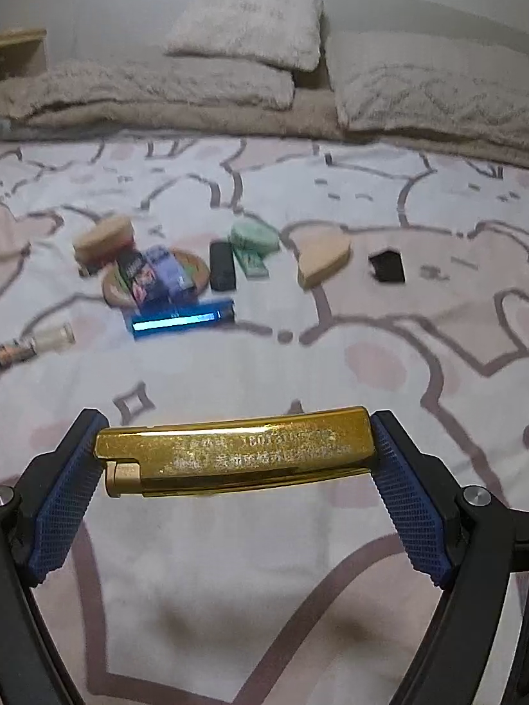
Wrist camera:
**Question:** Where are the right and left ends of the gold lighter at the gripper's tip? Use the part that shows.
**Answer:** x=373, y=438 and x=95, y=464

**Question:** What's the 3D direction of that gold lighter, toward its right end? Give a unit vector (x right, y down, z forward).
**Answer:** x=0.98, y=-0.08, z=0.16

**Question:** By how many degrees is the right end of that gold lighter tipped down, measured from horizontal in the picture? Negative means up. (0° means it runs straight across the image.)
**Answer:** -5

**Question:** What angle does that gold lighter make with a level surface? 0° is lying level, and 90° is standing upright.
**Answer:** 2°

